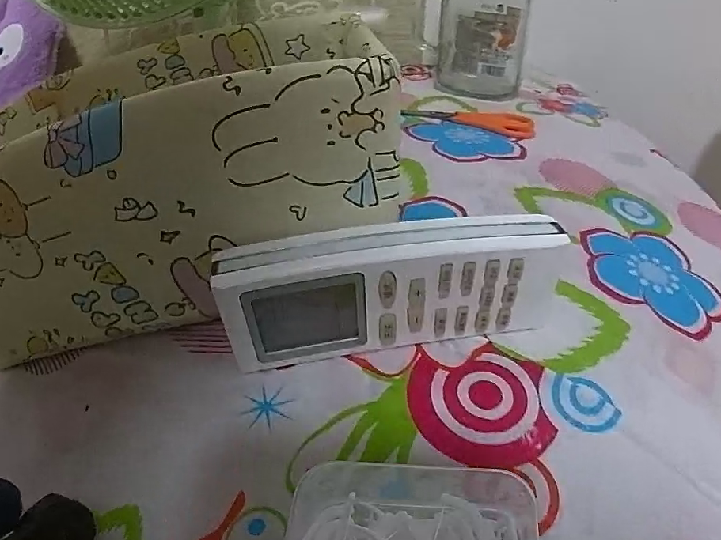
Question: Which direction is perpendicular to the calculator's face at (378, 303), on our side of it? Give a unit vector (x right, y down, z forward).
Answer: x=0.16, y=0.60, z=-0.79

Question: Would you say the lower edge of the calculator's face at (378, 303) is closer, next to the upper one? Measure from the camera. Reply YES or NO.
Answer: NO

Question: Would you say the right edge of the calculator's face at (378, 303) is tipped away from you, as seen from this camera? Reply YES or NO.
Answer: YES

